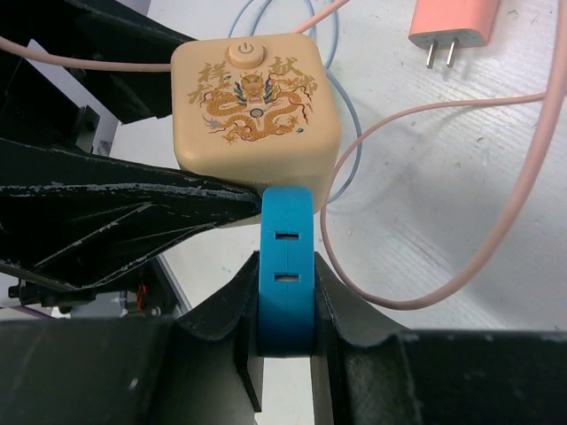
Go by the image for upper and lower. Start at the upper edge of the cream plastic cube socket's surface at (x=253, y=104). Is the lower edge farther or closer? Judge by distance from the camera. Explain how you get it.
Normal (right, down, forward): x=0.00, y=-0.36, z=-0.93
Result: closer

